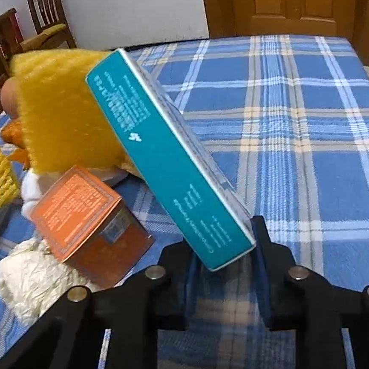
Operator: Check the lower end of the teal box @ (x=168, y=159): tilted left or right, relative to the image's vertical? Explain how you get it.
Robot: Ends: lower (x=237, y=259); upper (x=106, y=56)
Result: Right.
